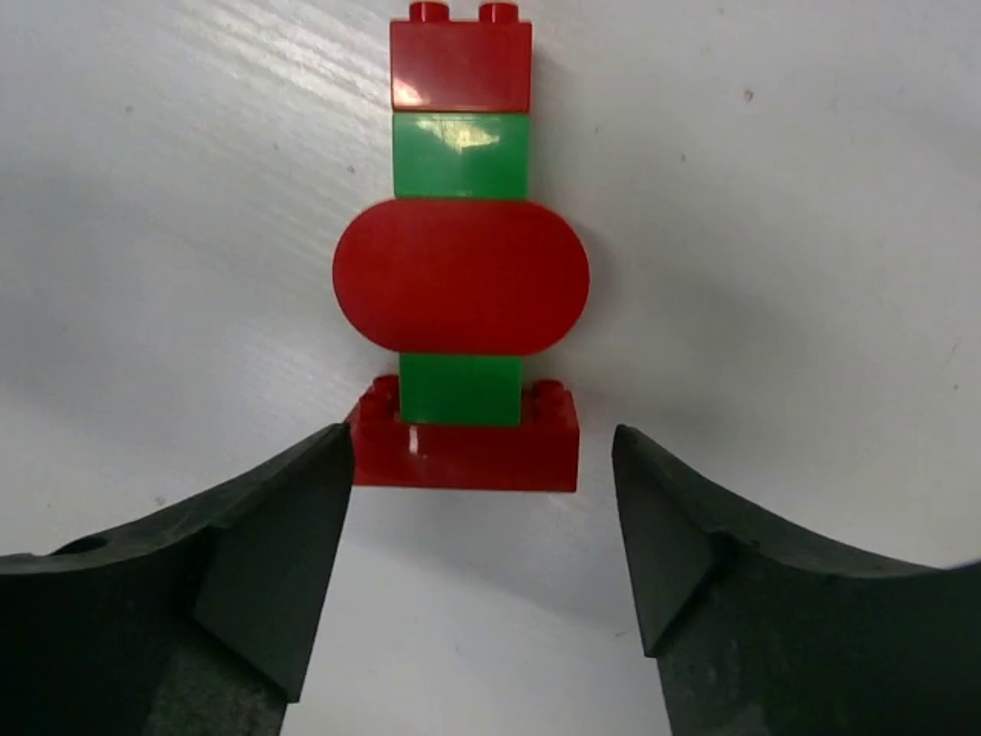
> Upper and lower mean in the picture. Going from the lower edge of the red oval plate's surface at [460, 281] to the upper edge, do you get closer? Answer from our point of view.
yep
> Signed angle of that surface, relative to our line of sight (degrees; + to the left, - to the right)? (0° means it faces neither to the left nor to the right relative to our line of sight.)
7
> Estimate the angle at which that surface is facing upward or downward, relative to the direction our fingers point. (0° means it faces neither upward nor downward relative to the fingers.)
32 degrees up
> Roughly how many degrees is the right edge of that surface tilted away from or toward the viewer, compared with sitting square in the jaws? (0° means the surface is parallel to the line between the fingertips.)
2 degrees toward
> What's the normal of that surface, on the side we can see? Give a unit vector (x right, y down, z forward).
(-0.07, 0.31, -0.95)
